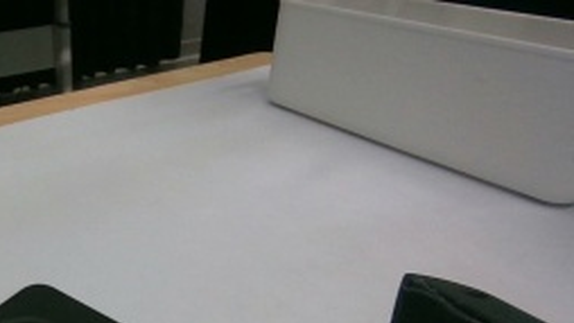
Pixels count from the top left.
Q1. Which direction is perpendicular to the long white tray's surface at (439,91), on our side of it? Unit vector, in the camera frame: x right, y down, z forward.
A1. [-0.59, 0.27, -0.76]

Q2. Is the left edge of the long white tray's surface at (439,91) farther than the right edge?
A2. Yes.

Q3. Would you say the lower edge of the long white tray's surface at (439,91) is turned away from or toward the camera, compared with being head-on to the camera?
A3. Away.

